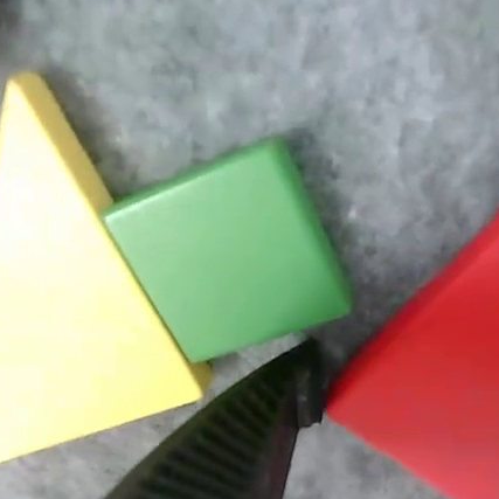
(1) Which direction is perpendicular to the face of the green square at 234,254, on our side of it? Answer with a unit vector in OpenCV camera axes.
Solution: [-0.19, 0.40, -0.90]
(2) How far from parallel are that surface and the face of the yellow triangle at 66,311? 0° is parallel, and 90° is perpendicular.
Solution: 1 deg
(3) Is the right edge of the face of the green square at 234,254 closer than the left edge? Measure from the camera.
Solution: Yep
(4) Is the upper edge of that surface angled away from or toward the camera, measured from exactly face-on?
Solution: Toward the camera
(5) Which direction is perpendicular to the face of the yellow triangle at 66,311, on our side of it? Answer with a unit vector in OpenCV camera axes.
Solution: [-0.19, 0.38, -0.91]
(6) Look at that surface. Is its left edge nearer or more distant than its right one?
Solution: More distant
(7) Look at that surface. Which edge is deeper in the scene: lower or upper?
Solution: The lower edge
